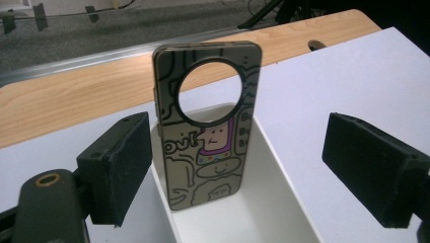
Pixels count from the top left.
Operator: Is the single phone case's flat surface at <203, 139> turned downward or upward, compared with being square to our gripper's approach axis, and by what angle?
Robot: down by 17°
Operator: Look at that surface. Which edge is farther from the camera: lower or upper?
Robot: lower
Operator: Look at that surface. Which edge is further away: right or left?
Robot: right
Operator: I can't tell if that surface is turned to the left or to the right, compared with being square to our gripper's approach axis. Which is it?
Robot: right
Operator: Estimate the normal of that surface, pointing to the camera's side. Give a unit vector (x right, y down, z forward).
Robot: (0.36, 0.53, -0.77)
